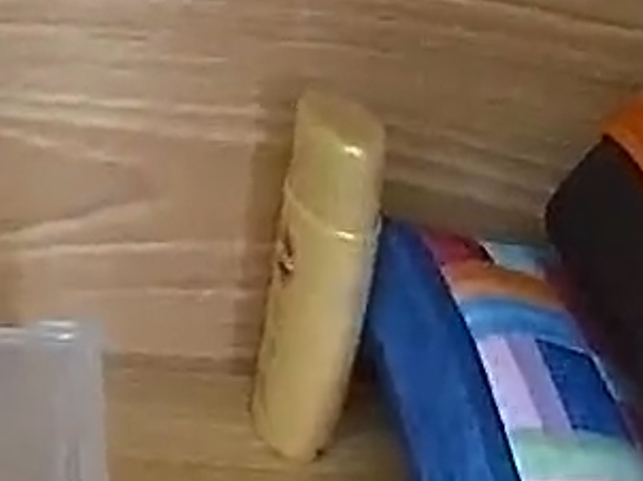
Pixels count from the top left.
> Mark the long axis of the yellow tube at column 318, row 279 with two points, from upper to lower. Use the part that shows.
column 341, row 96 and column 284, row 460
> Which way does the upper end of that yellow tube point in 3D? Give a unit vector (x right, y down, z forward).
[0.16, -0.88, -0.44]
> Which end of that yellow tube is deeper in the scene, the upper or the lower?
The lower end.
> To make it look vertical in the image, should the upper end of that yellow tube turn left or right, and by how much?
Turn it 9 deg left.
